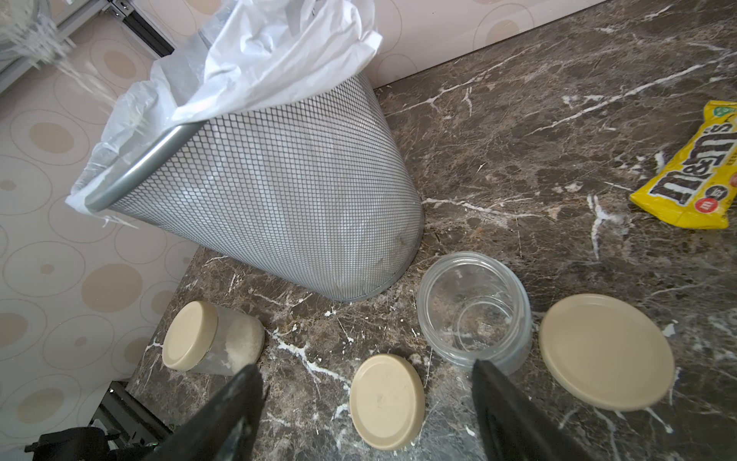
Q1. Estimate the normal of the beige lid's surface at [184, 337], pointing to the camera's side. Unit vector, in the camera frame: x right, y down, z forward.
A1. [-0.47, -0.45, -0.76]

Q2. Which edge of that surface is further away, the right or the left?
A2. left

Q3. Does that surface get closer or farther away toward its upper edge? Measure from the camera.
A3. farther away

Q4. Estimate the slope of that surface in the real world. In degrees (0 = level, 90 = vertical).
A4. 2°

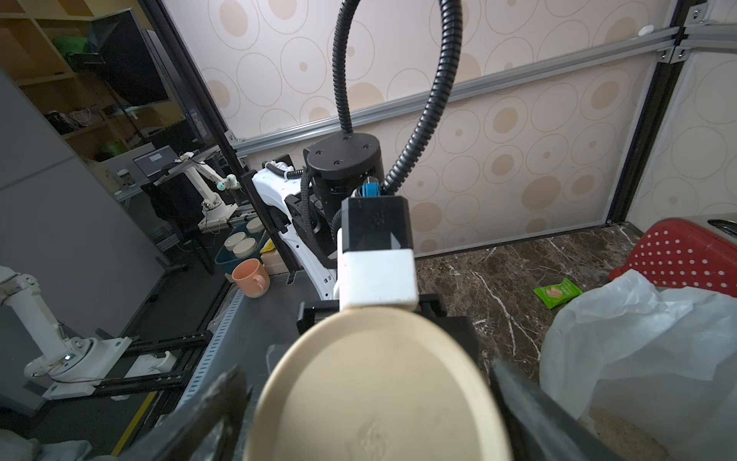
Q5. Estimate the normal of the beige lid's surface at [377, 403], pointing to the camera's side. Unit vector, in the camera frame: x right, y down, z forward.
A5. [-0.12, -0.53, -0.84]

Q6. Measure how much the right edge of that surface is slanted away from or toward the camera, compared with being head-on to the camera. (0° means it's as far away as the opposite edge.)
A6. 5° toward

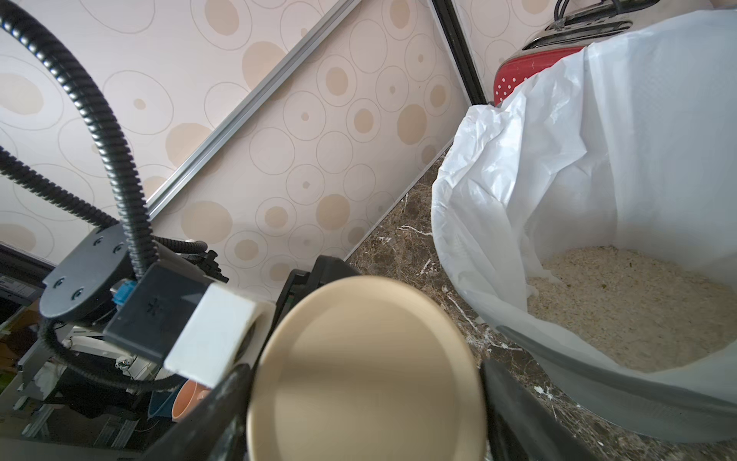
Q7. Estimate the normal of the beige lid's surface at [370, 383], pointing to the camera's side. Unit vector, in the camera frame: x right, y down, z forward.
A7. [-0.06, -0.35, -0.93]

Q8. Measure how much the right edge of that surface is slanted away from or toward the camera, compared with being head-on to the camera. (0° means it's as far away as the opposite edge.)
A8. 3° toward

